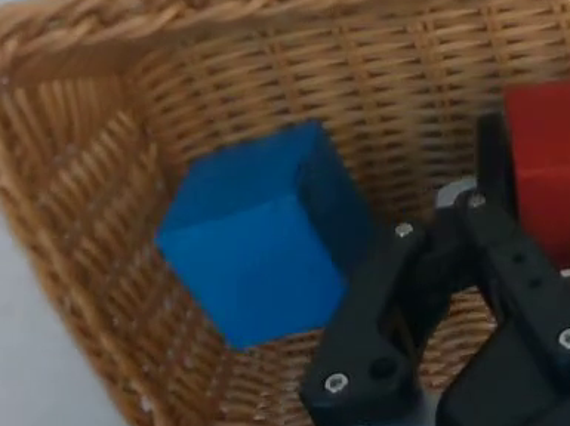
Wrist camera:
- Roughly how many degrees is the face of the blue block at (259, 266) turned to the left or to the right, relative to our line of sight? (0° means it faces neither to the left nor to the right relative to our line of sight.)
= left by 14 deg
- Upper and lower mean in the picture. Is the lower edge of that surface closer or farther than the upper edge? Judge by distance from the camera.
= farther
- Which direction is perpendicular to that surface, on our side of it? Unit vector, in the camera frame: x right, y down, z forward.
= (-0.18, 0.53, -0.83)
